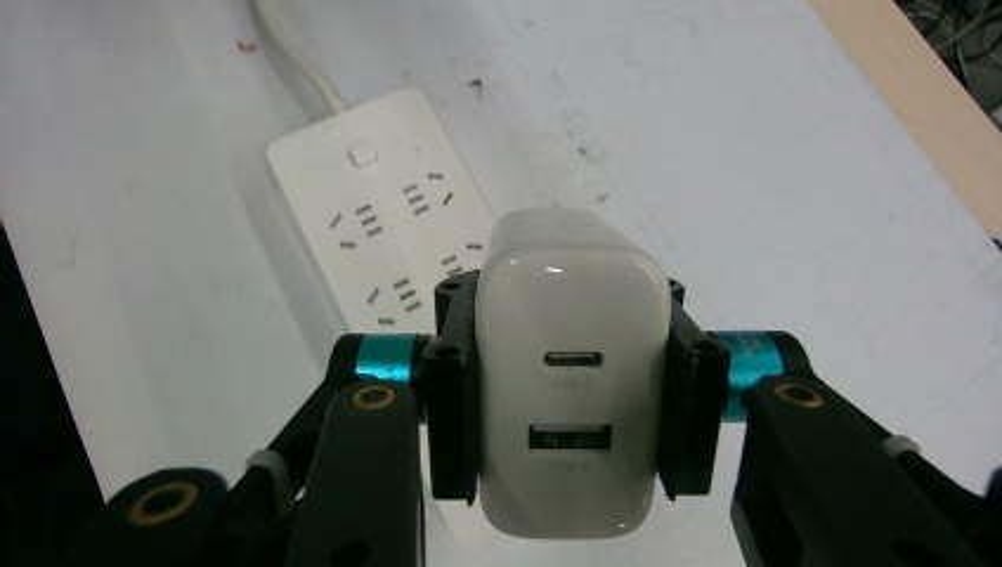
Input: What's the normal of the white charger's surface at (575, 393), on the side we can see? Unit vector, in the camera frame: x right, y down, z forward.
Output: [0.00, 0.23, -0.97]
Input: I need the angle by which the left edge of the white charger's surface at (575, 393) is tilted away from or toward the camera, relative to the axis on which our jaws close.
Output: 0 deg
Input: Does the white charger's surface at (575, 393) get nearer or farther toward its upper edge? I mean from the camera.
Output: Nearer
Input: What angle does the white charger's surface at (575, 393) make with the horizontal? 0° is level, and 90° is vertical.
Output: 29 deg
